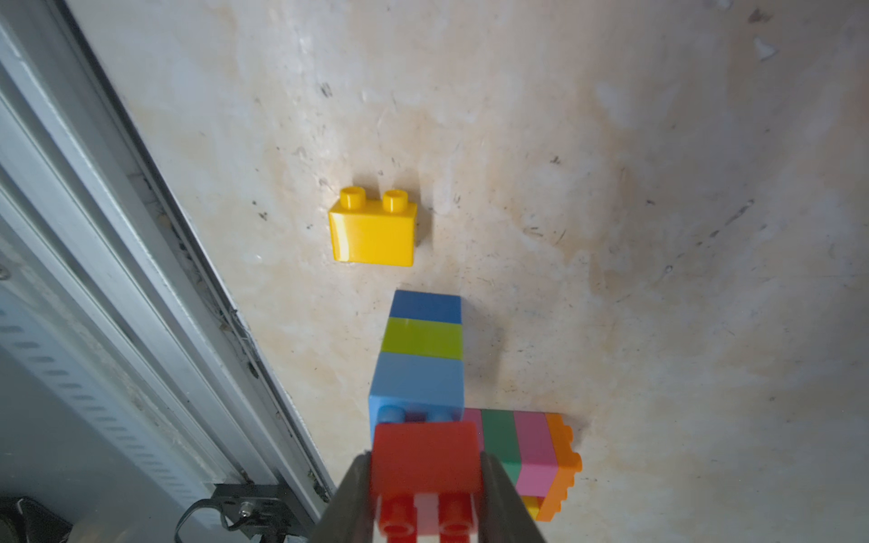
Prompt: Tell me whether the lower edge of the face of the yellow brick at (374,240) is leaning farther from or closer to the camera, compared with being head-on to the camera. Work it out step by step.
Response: Normal (right, down, forward): [-0.06, 0.51, -0.86]
Result: farther

